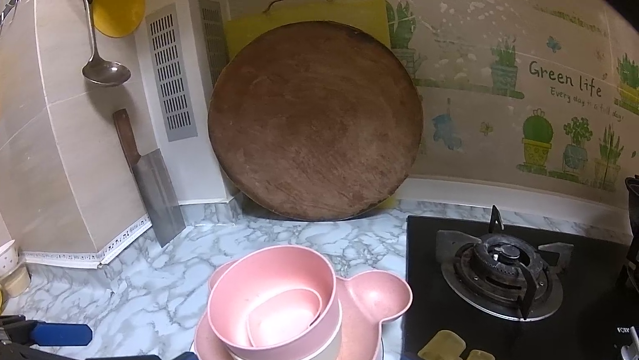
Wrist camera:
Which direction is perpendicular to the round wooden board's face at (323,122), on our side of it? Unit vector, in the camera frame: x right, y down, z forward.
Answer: [-0.12, 0.37, -0.92]
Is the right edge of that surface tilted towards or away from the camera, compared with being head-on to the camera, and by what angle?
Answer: towards the camera by 7 deg
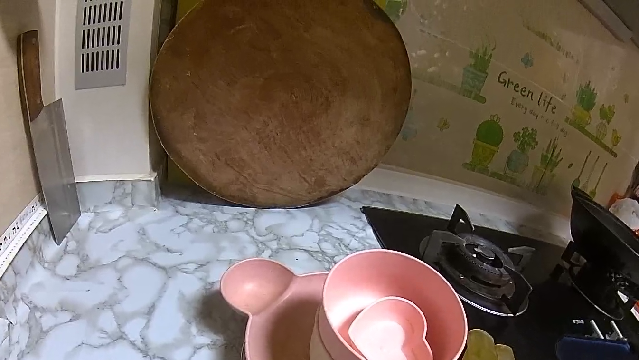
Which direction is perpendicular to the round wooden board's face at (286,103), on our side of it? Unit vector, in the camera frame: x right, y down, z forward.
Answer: [0.28, 0.44, -0.85]
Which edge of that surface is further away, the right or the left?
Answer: the right edge
